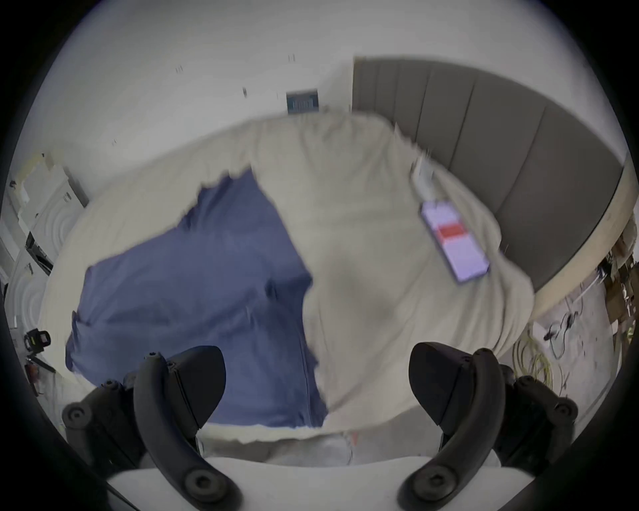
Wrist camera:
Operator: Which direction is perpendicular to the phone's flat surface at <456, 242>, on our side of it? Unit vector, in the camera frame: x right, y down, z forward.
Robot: (-0.16, -0.53, -0.83)
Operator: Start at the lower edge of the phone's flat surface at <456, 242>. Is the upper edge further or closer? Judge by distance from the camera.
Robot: further
